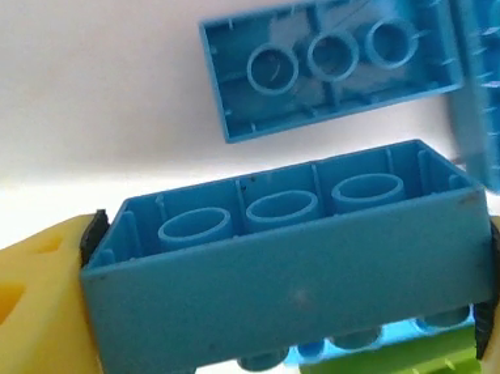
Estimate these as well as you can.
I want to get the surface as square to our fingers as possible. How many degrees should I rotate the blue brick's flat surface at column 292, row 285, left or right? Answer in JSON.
{"turn": "left", "degrees": 4}
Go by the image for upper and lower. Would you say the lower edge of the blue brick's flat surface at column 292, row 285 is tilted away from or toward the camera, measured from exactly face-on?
Away.
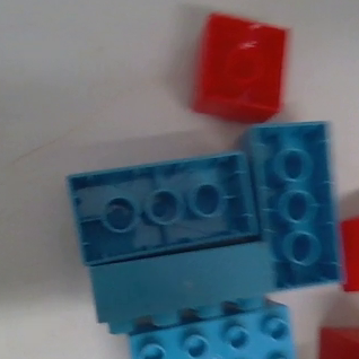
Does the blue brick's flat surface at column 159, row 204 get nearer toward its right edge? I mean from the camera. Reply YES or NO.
NO
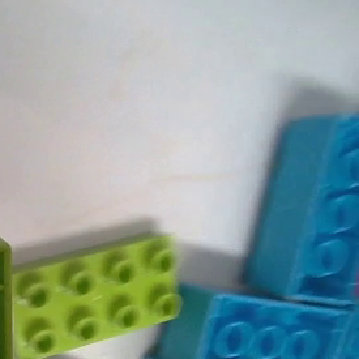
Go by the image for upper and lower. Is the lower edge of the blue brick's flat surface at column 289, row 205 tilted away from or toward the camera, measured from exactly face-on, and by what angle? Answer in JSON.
{"direction": "toward", "degrees": 13}
